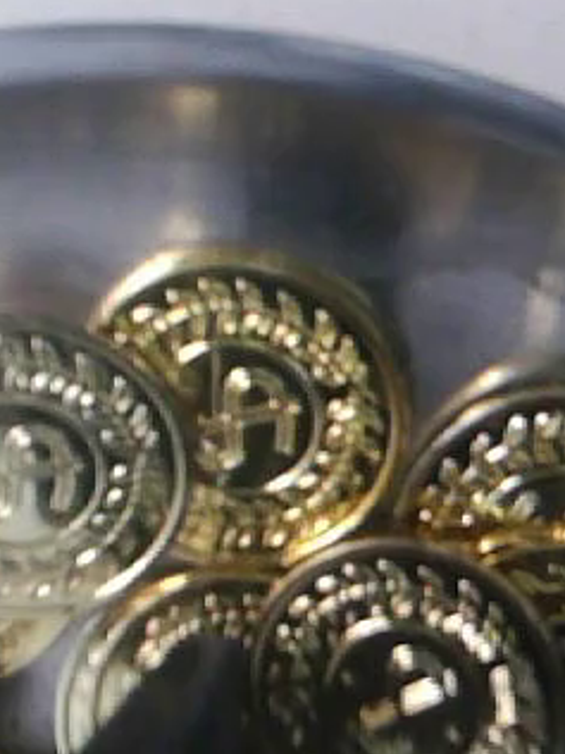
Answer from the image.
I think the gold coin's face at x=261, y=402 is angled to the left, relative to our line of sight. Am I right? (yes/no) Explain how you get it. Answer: Normal (right, down, forward): [-0.12, 0.26, -0.96]
Result: Yes
